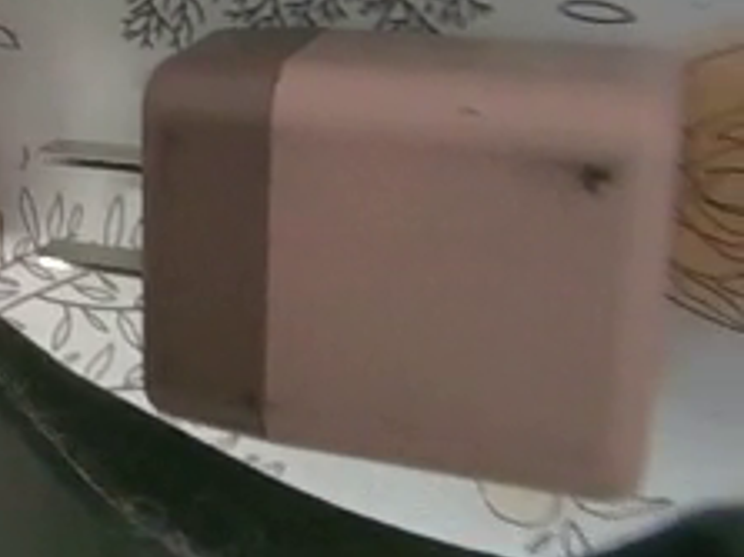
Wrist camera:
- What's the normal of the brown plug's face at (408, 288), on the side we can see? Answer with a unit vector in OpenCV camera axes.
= (-0.19, 0.32, -0.93)
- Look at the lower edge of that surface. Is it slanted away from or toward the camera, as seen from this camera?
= Away
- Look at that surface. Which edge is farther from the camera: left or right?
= Left
